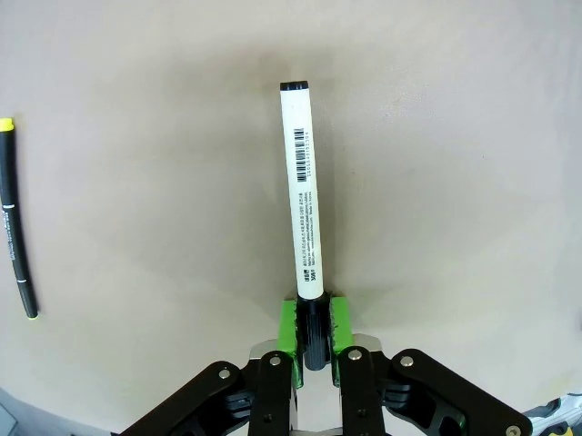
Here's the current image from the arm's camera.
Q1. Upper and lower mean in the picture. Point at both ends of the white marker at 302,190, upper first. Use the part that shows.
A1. 294,82 and 310,299

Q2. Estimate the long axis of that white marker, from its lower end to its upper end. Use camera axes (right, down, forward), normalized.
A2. (-0.08, -0.91, -0.40)

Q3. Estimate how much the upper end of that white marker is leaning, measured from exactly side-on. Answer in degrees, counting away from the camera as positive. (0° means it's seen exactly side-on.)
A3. -22

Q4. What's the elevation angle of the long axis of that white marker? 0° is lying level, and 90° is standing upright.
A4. 2°

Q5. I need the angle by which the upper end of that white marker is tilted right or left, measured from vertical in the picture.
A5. 4° left

